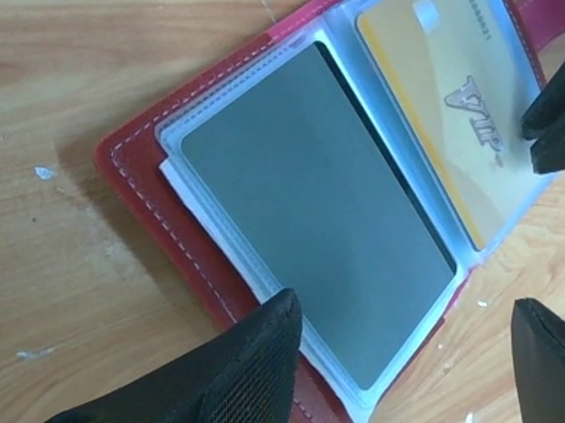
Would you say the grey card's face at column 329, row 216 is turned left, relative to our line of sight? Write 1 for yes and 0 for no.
0
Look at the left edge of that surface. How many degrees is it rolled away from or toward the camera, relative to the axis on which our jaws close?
42° toward
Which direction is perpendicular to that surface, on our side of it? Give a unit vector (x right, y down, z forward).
[0.51, -0.07, -0.86]
